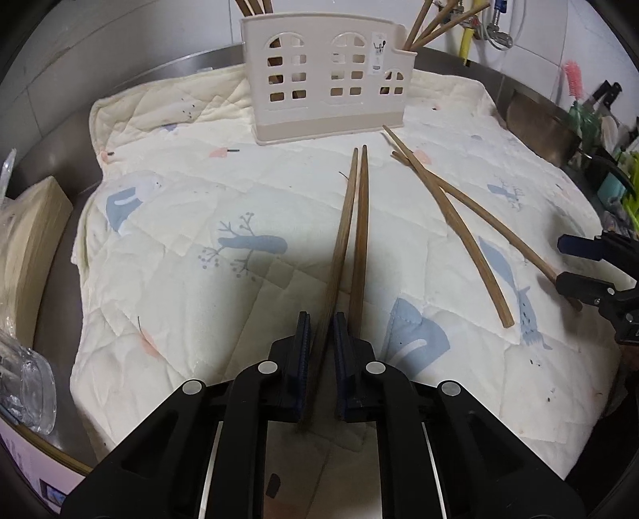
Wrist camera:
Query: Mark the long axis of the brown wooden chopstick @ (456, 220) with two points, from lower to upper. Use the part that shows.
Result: (509, 327) and (383, 125)
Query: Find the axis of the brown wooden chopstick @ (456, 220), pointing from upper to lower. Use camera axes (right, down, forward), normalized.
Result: [0.19, 0.82, -0.55]
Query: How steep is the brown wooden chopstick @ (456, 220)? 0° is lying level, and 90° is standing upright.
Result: 1°
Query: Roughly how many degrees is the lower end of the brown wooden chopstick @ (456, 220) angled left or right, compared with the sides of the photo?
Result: right by 32°
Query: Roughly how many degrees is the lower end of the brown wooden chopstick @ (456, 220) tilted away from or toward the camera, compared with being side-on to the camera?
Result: toward by 37°
